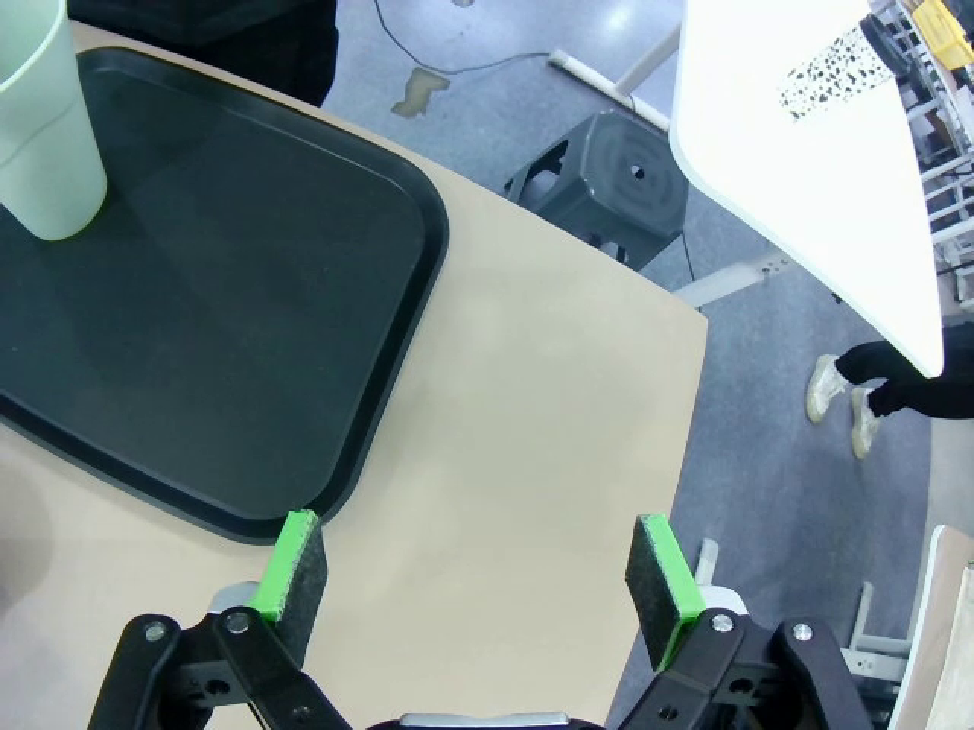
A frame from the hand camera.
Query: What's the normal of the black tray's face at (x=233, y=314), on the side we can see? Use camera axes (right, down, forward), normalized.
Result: x=0.36, y=-0.19, z=-0.91
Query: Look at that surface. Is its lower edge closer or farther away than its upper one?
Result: Closer.
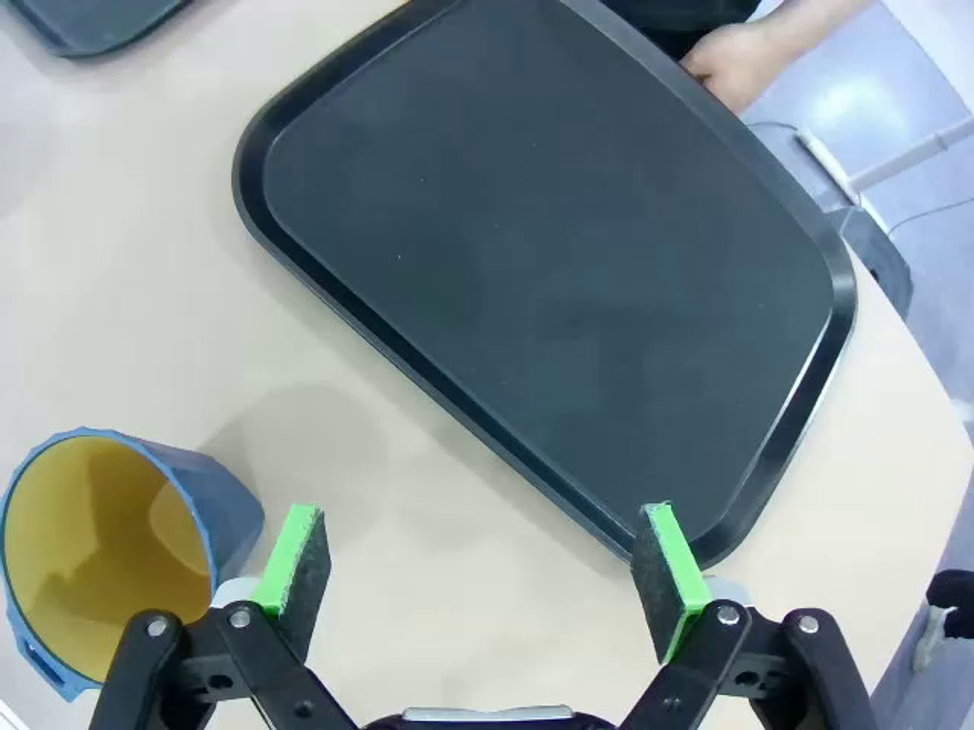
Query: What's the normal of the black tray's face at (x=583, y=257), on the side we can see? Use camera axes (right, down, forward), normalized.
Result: x=0.21, y=-0.13, z=-0.97
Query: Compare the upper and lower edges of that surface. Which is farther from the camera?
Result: Upper.
